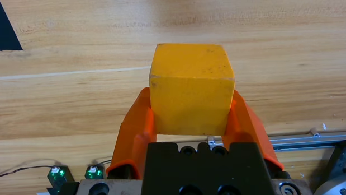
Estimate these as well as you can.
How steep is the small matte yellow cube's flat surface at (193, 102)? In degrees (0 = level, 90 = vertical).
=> 3°.
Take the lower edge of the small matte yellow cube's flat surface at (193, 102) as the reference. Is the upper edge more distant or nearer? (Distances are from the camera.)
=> Nearer.
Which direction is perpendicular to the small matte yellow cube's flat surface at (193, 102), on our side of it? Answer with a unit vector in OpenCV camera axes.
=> [-0.04, 0.60, -0.80]
